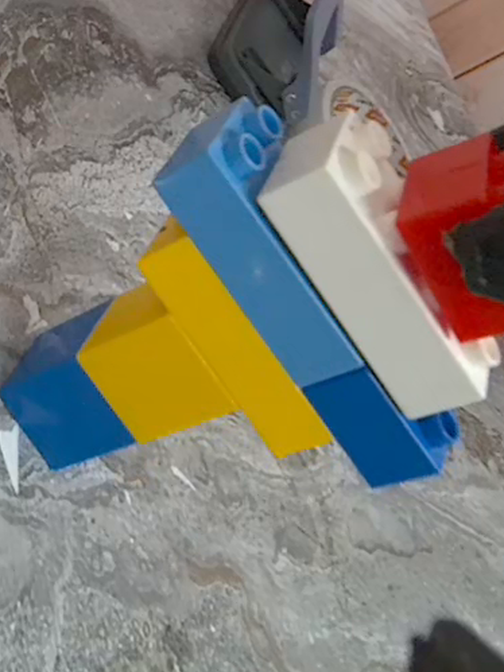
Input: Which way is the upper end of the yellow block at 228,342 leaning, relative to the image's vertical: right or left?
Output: left
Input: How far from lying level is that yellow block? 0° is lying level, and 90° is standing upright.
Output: 2°
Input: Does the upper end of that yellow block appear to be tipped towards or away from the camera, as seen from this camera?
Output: towards the camera
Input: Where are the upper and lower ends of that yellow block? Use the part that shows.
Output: 152,237 and 311,457
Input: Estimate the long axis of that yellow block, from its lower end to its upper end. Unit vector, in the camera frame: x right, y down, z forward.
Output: (-0.56, -0.76, -0.32)
